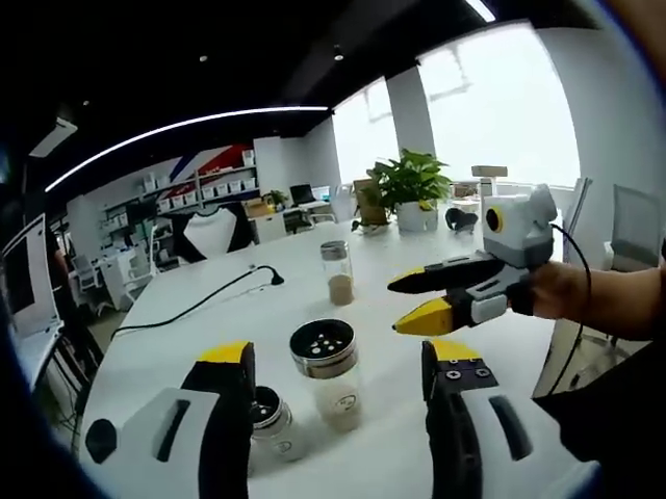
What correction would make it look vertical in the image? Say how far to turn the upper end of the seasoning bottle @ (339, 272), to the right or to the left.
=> turn it to the right by 10 deg
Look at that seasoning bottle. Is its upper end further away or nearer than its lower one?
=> nearer
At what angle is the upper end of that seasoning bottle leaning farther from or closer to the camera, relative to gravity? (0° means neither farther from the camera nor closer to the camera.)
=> farther from the camera by 2 deg
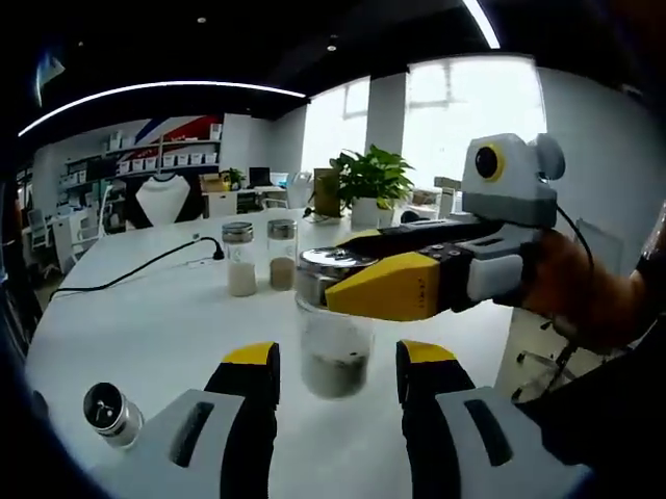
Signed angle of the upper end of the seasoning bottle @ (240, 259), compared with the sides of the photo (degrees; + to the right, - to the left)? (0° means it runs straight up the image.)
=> -5
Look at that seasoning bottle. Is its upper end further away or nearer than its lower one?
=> nearer
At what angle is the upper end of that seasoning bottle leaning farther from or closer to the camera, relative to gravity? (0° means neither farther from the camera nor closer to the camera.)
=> farther from the camera by 2 deg
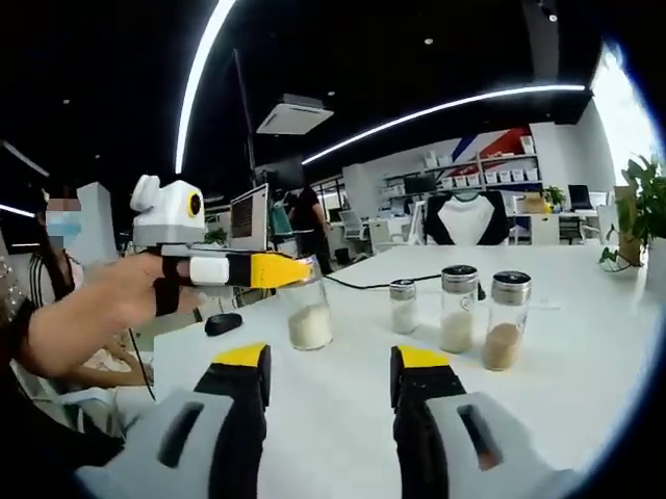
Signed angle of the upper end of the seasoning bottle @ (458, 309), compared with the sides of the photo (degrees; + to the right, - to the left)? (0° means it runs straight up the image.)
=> 4
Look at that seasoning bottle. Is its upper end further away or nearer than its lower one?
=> nearer
